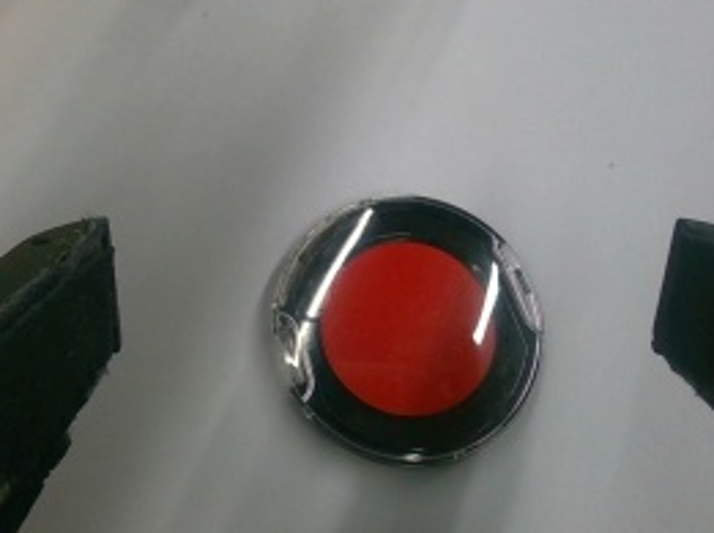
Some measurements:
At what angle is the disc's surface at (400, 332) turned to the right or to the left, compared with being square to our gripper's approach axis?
2° to the right
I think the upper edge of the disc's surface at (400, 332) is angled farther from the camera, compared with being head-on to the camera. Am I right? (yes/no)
yes
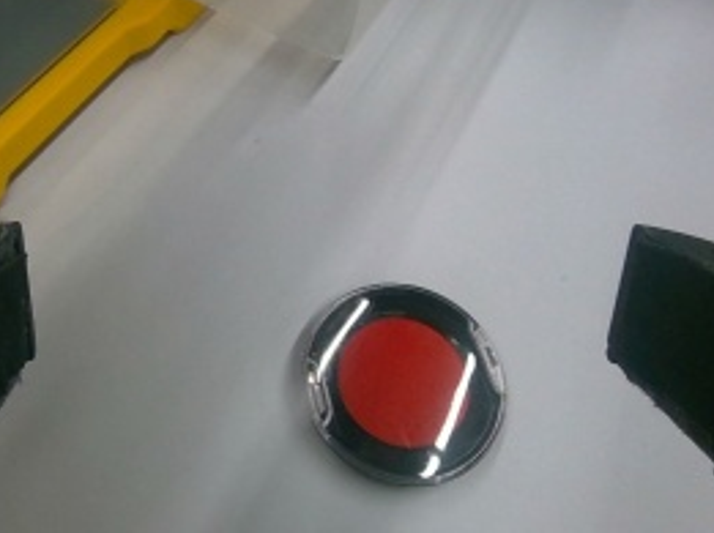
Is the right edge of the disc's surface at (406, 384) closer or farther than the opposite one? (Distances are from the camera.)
farther
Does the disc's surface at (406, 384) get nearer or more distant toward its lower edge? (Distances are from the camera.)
nearer
